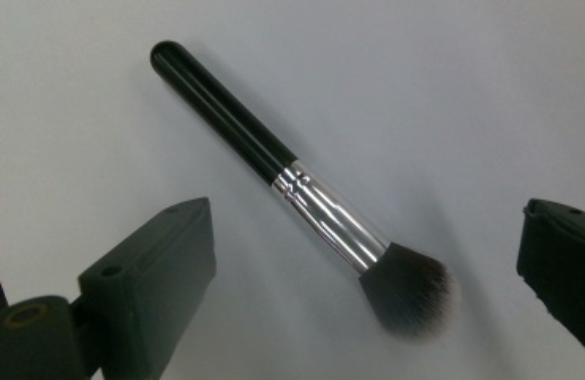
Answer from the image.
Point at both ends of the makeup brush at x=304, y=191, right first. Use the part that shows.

x=442, y=327 and x=156, y=45

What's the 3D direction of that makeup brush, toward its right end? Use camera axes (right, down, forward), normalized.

x=0.70, y=0.69, z=-0.18

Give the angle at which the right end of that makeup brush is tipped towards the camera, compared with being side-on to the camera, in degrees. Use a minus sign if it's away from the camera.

12

